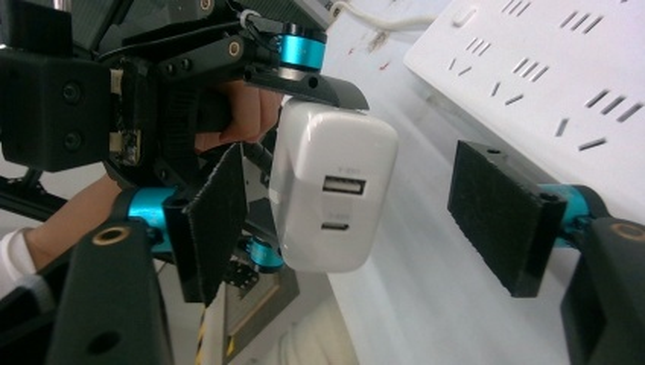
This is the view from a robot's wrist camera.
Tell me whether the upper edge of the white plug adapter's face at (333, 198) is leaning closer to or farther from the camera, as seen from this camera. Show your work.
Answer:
Normal (right, down, forward): x=0.08, y=0.30, z=-0.95
Result: closer to the camera
